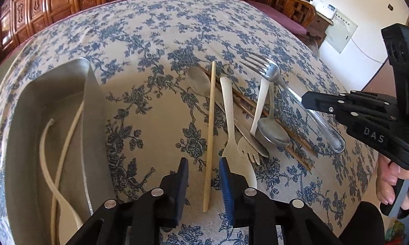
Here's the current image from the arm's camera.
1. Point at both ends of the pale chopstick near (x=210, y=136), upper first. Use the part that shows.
(x=214, y=61) and (x=205, y=212)
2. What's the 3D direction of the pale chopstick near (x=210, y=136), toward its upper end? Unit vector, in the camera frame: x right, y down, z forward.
(0.07, -0.87, 0.50)
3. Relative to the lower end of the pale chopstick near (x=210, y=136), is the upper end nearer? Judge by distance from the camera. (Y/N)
N
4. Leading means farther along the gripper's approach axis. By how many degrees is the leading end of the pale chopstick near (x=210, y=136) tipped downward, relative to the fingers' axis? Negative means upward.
-45
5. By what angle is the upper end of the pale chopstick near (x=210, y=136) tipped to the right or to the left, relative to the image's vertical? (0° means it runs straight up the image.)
right by 3 deg
